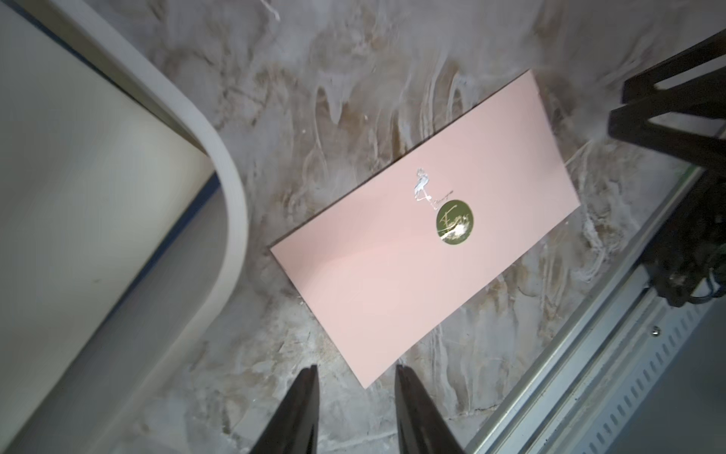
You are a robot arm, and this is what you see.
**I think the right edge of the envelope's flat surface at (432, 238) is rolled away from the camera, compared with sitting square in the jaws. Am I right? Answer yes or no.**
yes

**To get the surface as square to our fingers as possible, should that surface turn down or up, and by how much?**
turn it down by 22°

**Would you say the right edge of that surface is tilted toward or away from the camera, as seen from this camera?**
away

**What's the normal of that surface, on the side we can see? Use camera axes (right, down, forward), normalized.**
(0.28, 0.06, -0.96)

